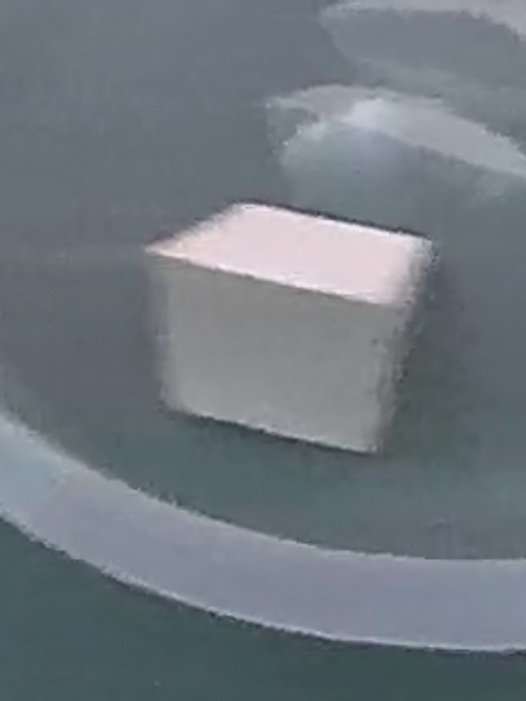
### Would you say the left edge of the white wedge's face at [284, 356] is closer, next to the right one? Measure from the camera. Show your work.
Normal (right, down, forward): [-0.25, 0.75, -0.61]
Result: No

